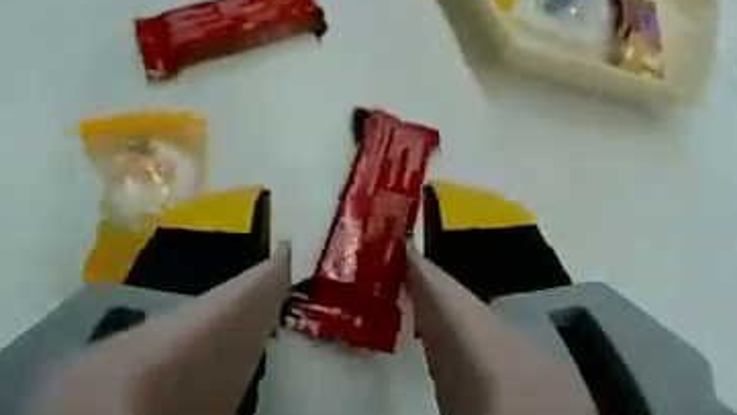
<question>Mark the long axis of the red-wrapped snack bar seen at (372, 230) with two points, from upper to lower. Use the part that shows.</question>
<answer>(399, 114) and (342, 343)</answer>
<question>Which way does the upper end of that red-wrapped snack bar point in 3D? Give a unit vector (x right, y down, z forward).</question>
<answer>(0.22, -0.91, 0.36)</answer>
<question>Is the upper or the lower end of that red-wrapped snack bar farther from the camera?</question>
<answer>the upper end</answer>
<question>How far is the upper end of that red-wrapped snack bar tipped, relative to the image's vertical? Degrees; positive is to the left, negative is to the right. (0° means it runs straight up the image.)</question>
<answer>-14</answer>
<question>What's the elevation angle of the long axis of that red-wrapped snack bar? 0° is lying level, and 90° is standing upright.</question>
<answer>0°</answer>
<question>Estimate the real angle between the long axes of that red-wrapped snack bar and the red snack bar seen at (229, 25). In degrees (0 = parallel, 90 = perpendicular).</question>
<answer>49°</answer>
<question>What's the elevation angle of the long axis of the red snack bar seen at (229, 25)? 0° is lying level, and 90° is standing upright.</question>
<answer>2°</answer>
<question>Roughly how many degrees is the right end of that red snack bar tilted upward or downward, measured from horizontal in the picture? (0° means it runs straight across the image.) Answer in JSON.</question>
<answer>{"direction": "up", "degrees": 15}</answer>
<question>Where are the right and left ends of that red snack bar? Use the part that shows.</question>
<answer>(319, 0) and (140, 50)</answer>
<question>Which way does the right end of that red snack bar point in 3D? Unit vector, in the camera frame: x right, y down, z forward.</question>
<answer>(0.87, -0.41, 0.26)</answer>
